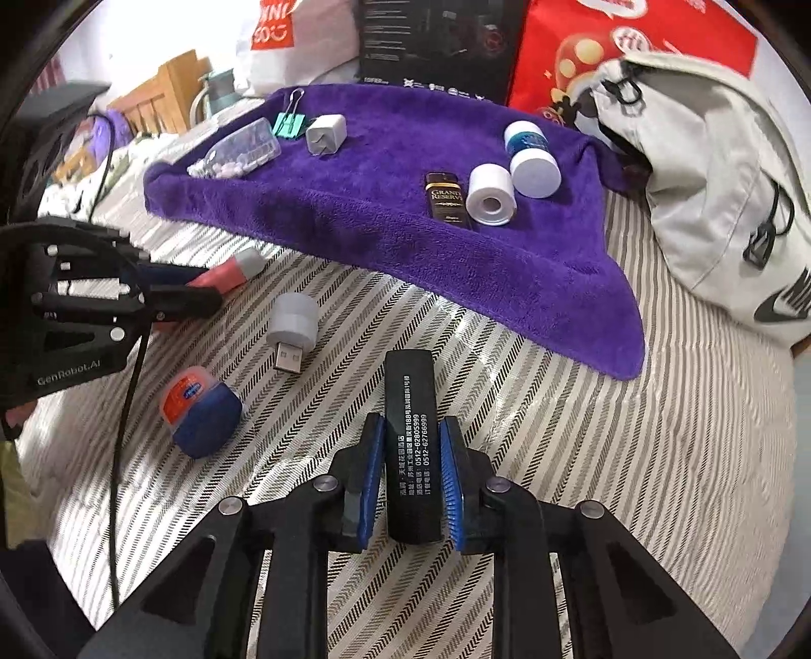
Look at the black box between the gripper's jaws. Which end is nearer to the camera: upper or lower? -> Lower
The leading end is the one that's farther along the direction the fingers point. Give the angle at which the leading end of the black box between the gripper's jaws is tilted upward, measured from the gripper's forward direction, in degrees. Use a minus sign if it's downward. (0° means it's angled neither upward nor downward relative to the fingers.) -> 48
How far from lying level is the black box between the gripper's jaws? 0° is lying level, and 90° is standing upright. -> 0 degrees
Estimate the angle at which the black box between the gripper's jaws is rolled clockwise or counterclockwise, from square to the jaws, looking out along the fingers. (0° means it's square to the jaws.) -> 3 degrees CCW
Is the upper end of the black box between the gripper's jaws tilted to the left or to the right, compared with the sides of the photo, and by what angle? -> 2 degrees left
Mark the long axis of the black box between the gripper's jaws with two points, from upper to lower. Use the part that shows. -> <407, 350> and <415, 544>
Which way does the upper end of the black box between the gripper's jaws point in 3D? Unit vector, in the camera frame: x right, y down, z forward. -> x=-0.03, y=-0.86, z=0.50
